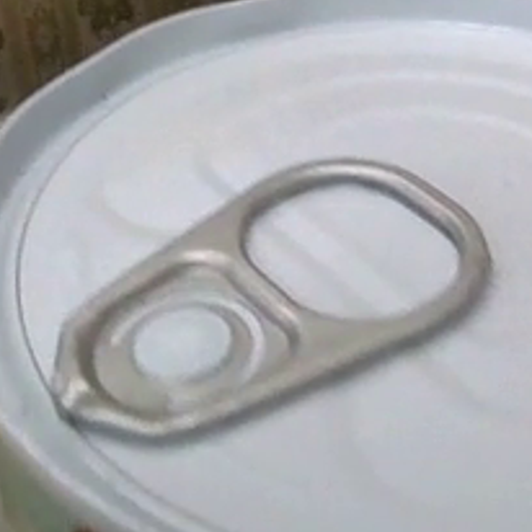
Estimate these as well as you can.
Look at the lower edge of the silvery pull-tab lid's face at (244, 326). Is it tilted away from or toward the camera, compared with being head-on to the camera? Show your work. Normal (right, down, forward): (-0.02, -0.76, -0.65)
Result: toward the camera
